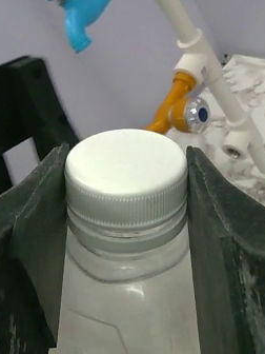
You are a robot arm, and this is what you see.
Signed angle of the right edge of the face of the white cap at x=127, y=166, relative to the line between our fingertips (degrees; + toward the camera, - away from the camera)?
-1
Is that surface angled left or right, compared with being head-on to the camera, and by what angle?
left by 2 deg
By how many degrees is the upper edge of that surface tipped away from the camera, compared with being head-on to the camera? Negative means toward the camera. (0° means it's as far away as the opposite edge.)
54
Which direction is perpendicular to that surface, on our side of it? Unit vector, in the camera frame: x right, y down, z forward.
x=-0.02, y=-0.80, z=-0.60
